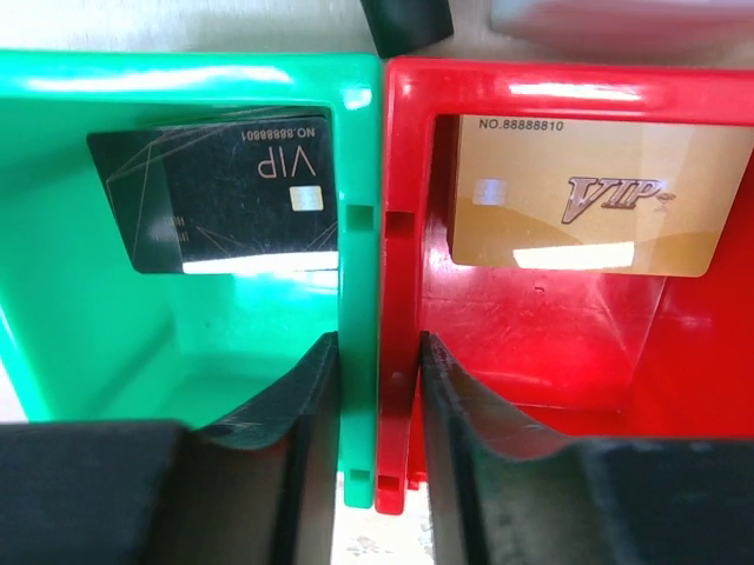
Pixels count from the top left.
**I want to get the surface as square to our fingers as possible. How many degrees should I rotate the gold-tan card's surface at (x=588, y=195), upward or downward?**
Turn it 20° down

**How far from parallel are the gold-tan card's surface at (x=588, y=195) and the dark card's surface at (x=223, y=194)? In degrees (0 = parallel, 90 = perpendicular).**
4°

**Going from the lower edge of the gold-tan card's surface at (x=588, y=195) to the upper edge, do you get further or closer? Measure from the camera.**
Closer

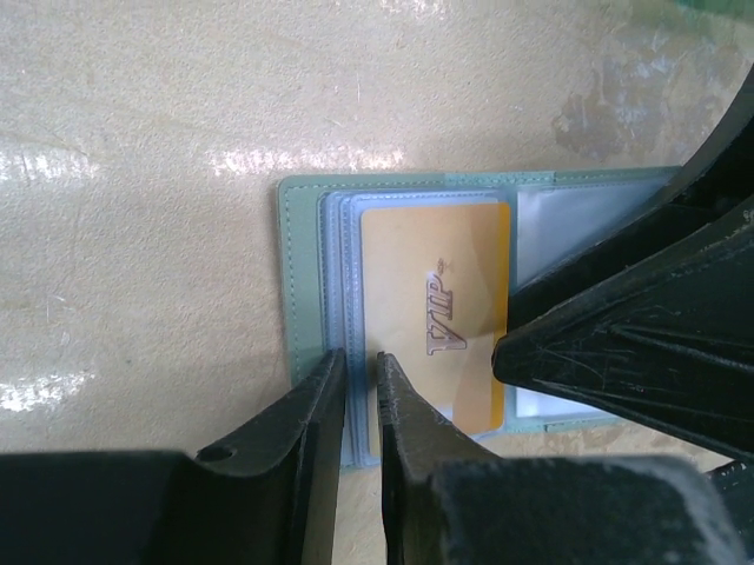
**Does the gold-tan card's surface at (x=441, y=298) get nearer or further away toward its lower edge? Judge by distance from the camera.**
Further away

